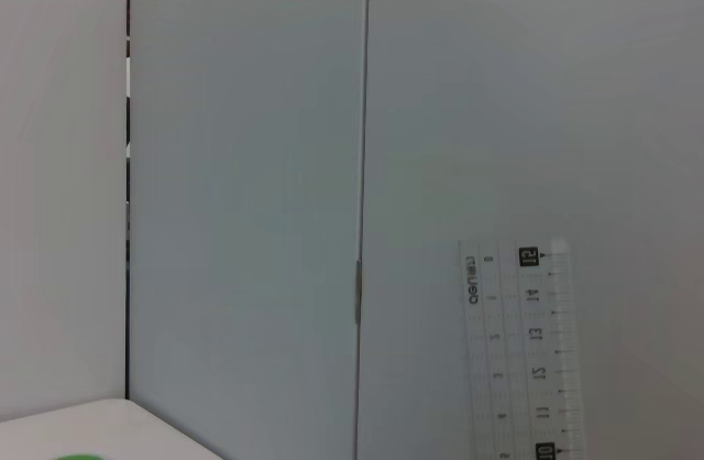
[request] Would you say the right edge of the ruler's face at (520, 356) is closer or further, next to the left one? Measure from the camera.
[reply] Closer.
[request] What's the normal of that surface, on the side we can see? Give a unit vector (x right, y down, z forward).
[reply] (-0.74, 0.07, -0.67)
